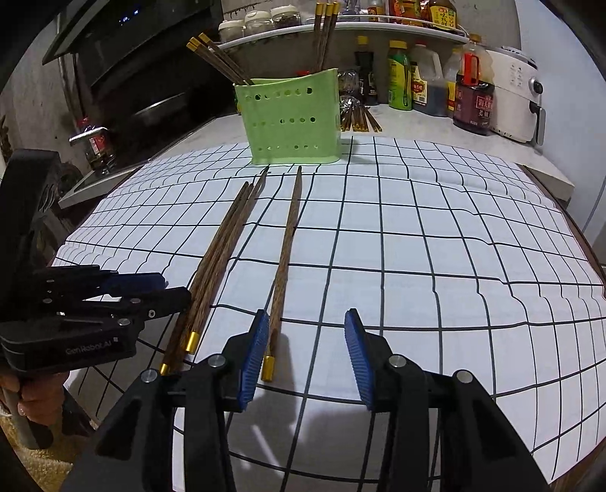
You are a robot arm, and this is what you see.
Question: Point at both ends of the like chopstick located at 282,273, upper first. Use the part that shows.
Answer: 301,166 and 266,381

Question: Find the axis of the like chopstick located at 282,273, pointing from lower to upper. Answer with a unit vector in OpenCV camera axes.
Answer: (0.07, -0.70, 0.71)

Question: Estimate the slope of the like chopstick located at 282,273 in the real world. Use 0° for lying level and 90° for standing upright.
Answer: 0°

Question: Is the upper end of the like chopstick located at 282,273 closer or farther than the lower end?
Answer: farther

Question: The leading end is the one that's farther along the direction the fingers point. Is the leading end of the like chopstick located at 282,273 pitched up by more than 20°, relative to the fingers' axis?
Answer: yes

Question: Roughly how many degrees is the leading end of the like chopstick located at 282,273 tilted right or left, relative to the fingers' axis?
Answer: right by 4°

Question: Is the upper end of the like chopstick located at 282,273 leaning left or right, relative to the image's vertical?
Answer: right

